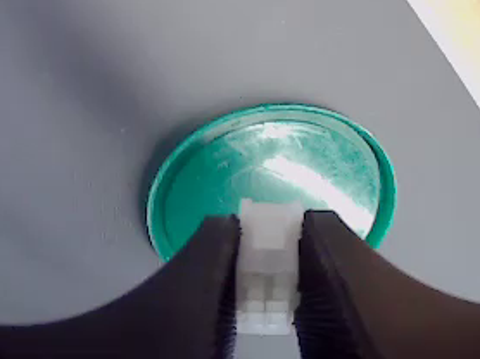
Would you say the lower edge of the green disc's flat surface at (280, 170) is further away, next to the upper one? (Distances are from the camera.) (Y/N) Y
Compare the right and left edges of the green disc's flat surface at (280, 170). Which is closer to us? left
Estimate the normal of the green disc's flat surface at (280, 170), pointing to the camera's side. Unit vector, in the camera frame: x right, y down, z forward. x=0.12, y=0.36, z=-0.92
